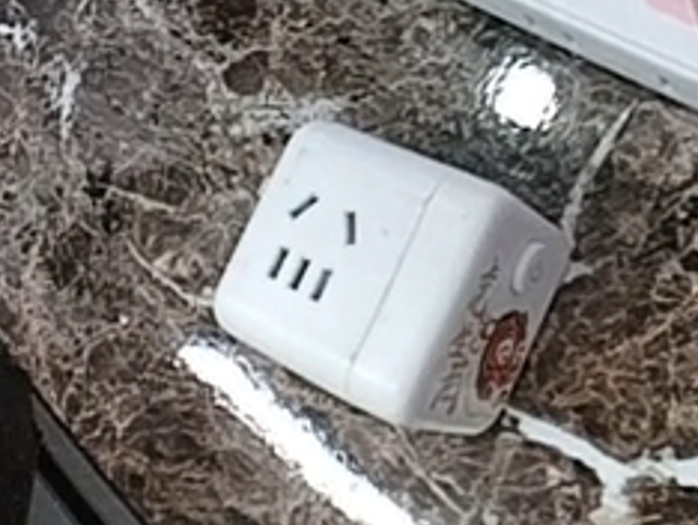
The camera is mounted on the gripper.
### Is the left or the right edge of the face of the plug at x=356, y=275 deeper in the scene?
The left edge

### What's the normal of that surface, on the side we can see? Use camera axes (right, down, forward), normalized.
x=-0.47, y=-0.21, z=-0.85

